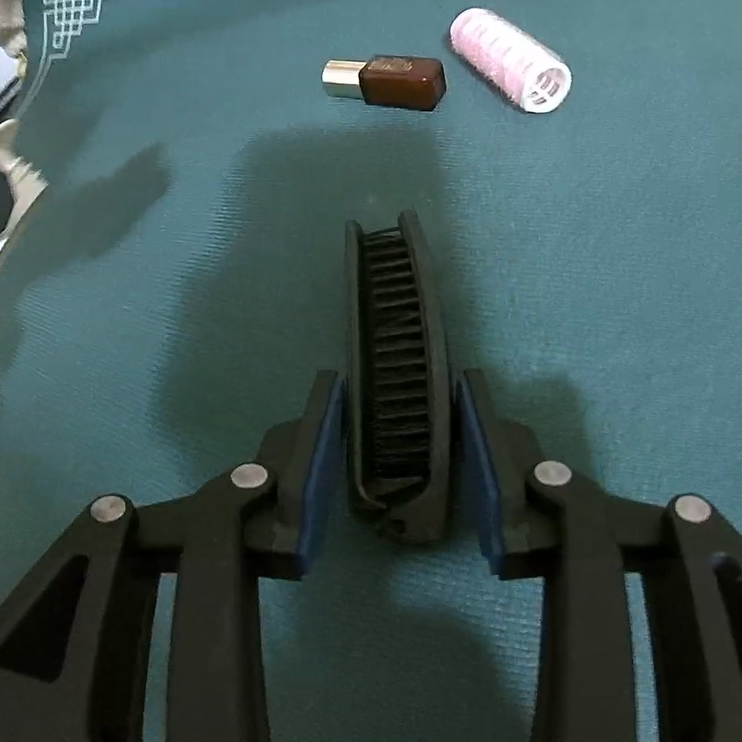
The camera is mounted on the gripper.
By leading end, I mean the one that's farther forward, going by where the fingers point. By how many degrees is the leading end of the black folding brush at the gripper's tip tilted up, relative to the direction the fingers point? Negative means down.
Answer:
41
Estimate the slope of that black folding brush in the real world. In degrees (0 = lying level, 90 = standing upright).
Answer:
3 degrees
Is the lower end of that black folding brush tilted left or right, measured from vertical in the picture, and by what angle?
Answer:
2 degrees right
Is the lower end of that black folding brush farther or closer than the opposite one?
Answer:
closer
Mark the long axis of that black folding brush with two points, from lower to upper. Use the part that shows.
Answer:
column 402, row 546 and column 391, row 211
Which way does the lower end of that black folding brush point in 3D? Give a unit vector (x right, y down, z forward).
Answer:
[0.01, 0.93, -0.36]
